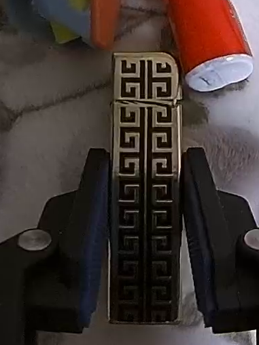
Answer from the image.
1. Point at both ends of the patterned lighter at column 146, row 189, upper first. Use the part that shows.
column 147, row 51 and column 144, row 324
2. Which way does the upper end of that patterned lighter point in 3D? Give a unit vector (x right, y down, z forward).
[0.01, -1.00, -0.08]
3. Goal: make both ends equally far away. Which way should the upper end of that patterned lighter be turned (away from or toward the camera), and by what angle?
Turn it away from the camera by 8°.
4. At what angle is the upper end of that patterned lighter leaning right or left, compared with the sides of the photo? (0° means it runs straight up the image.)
Right by 1°.
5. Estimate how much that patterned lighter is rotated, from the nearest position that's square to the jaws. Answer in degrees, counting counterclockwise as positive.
-1
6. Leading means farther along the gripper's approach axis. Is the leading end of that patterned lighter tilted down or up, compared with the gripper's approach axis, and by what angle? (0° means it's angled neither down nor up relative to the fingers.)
Up by 63°.
